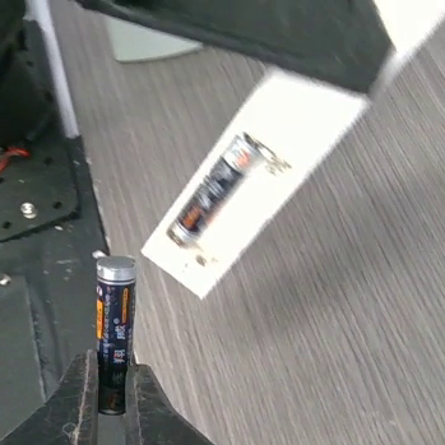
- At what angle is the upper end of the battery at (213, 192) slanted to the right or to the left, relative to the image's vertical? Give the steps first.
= Ends: upper (253, 139); lower (176, 243)
Result: 37° right
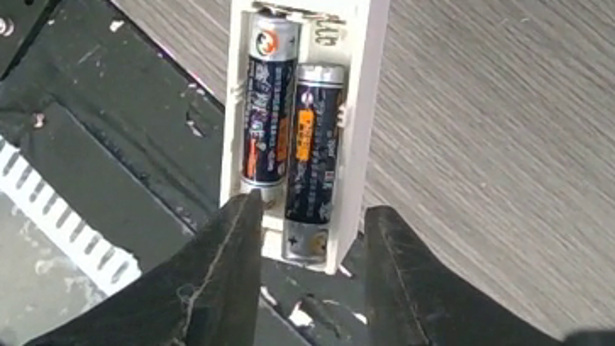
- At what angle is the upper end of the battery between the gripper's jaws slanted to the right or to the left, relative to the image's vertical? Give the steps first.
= Ends: upper (322, 63); lower (303, 264)
Result: 5° right
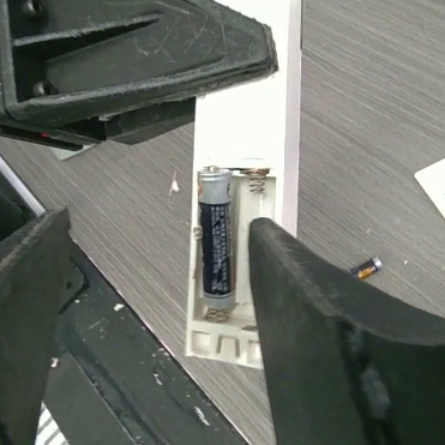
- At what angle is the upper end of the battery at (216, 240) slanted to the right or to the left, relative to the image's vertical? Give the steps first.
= Ends: upper (212, 167); lower (220, 316)
Result: 3° left
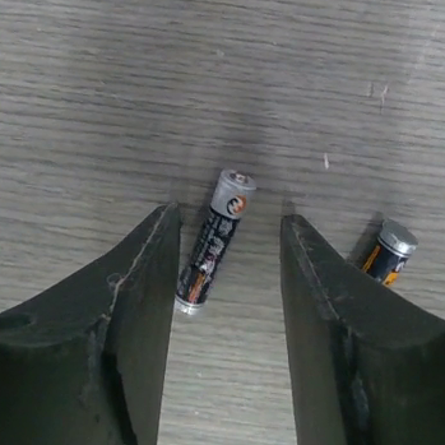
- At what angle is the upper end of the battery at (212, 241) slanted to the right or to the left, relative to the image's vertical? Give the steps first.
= Ends: upper (242, 173); lower (182, 311)
Result: 24° right
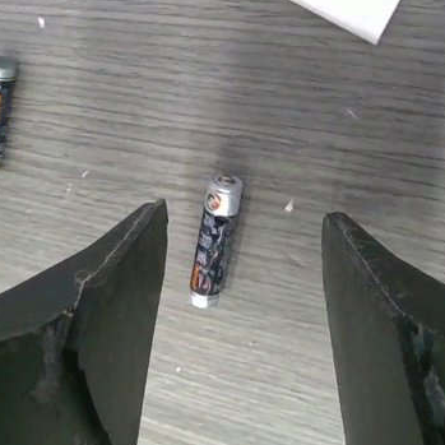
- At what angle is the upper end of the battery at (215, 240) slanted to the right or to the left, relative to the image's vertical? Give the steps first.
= Ends: upper (228, 175); lower (201, 307)
Result: 11° right
